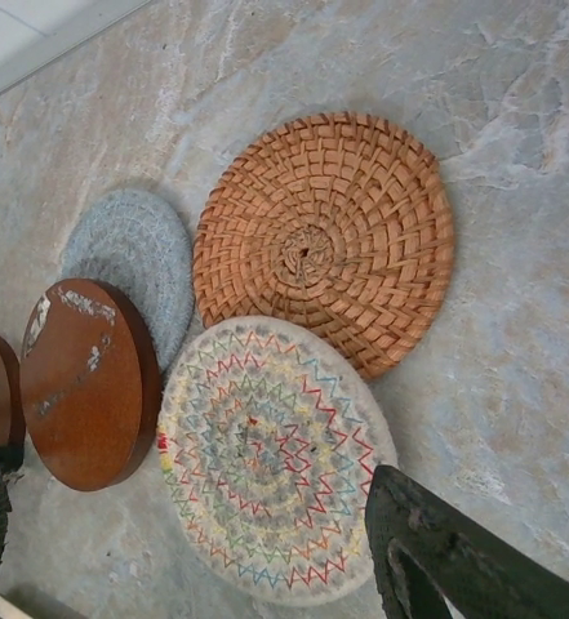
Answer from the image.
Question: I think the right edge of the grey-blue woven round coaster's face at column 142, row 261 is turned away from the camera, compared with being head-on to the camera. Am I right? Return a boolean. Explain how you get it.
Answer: Normal (right, down, forward): [-0.50, -0.07, -0.86]
Result: false

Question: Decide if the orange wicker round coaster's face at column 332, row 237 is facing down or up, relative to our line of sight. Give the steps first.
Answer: Normal (right, down, forward): [-0.51, -0.08, -0.86]
Result: up

